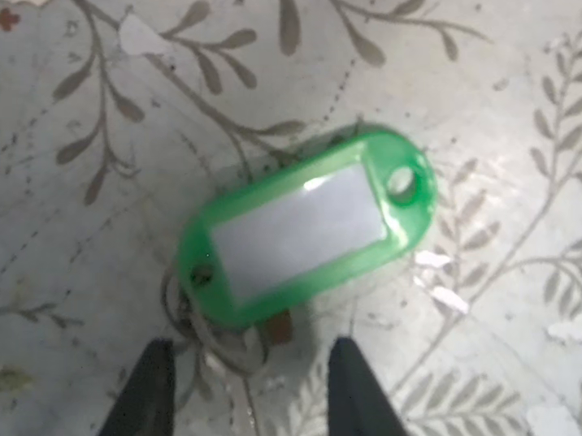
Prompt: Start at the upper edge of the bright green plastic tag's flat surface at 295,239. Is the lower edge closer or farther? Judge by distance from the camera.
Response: Farther

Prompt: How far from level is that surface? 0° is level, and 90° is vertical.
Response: 1 deg

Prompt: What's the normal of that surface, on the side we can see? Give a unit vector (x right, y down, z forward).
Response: (0.10, 0.34, -0.94)

